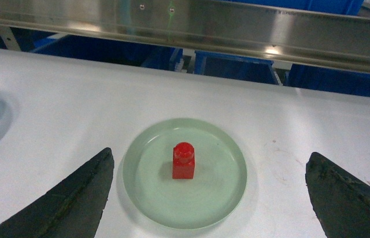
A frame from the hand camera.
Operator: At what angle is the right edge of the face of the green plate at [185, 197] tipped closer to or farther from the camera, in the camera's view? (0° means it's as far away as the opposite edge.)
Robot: 3 degrees farther
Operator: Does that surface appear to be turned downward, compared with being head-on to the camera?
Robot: no
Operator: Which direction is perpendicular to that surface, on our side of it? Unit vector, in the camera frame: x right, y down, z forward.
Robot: x=0.05, y=-0.68, z=-0.73
